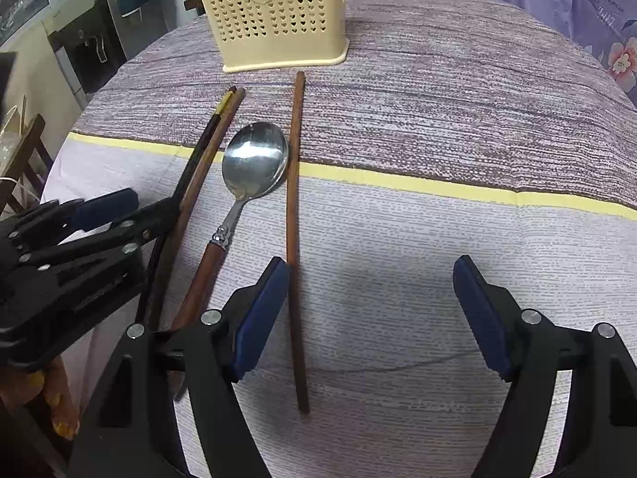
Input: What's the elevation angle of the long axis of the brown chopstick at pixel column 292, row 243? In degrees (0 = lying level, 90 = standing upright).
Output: 1 degree
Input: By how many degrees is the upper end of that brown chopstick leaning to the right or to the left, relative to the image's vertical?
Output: 1 degree left
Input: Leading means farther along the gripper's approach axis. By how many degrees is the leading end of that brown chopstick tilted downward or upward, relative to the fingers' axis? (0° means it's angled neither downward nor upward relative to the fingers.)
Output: 39 degrees up
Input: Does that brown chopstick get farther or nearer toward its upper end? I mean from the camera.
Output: farther
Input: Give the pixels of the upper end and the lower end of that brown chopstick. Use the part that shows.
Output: column 300, row 70 and column 305, row 413
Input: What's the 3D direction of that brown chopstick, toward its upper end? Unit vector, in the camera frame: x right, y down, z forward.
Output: [-0.05, -0.89, 0.45]
